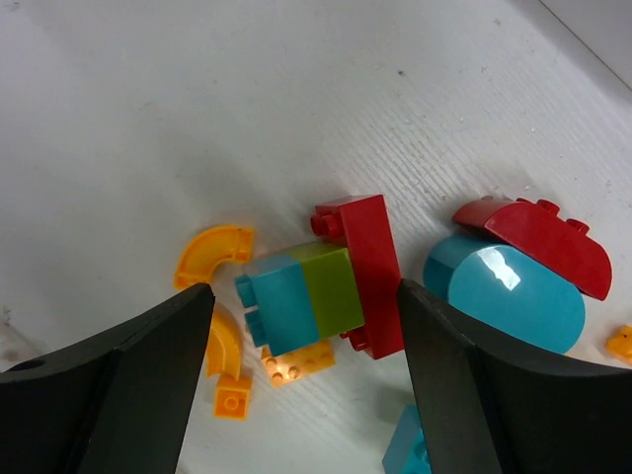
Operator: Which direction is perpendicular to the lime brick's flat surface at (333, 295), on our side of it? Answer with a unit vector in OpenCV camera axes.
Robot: x=0.10, y=0.14, z=-0.98
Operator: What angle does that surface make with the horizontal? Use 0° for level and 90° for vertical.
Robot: 2 deg
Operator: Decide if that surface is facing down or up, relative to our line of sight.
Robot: Down
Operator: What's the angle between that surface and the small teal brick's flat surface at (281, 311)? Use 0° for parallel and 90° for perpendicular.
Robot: 2 deg
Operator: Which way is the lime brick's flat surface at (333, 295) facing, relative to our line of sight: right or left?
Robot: Right
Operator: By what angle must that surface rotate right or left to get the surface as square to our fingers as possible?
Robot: Turn it 8 deg left
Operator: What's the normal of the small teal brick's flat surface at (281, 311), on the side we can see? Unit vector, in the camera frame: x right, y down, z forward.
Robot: x=0.07, y=0.13, z=-0.99
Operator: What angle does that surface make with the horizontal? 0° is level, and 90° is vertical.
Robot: 1 deg
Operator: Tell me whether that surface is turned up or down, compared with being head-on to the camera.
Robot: Down
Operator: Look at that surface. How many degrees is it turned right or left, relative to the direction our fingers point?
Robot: 7 deg right
